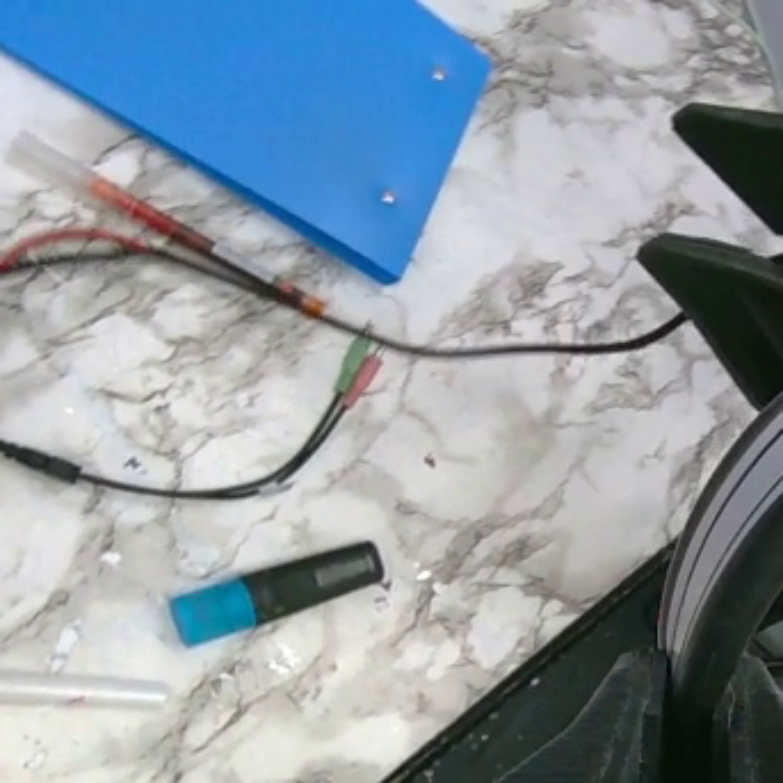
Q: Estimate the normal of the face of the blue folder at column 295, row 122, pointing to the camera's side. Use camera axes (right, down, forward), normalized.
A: x=0.33, y=-0.20, z=-0.92
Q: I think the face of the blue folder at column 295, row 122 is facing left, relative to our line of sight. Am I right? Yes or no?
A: No.
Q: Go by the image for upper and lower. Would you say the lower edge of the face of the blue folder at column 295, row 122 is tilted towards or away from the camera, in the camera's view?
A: Towards the camera.
